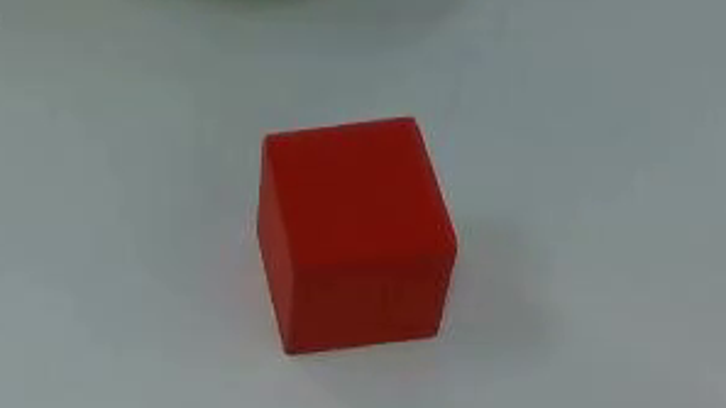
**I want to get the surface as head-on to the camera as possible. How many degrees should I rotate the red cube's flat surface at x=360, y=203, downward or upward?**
Turn it 38 degrees down.

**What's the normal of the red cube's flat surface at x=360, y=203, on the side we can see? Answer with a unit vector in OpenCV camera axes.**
x=0.10, y=-0.61, z=-0.79

